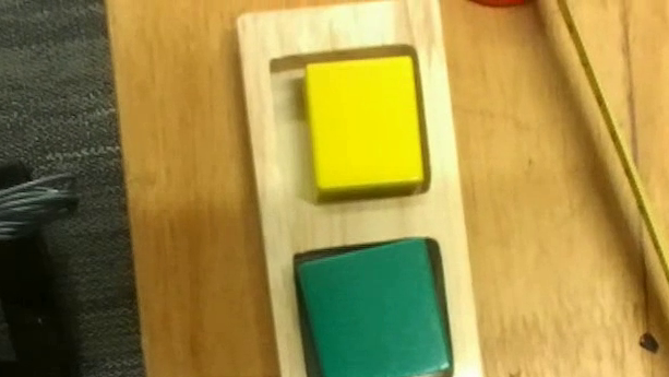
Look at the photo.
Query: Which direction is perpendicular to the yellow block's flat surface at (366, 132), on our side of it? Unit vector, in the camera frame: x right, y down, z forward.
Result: x=0.09, y=-0.23, z=-0.97
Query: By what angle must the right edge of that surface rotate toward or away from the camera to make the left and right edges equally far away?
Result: Turn it toward the camera by 7°.
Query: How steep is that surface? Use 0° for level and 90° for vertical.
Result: 1°.
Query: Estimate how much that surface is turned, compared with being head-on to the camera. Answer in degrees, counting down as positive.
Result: -17
